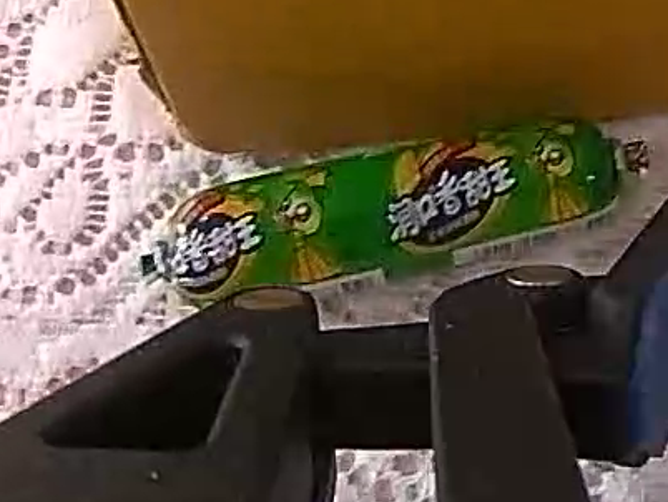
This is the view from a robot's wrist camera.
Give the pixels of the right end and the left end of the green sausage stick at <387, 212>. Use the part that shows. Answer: <627, 166> and <148, 252>
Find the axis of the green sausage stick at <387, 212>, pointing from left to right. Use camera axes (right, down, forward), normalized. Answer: [0.98, -0.19, -0.05]
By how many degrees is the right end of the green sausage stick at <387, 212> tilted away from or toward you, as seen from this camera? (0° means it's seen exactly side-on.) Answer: 0 degrees
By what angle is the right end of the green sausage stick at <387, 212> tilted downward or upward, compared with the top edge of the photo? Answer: Upward by 10 degrees
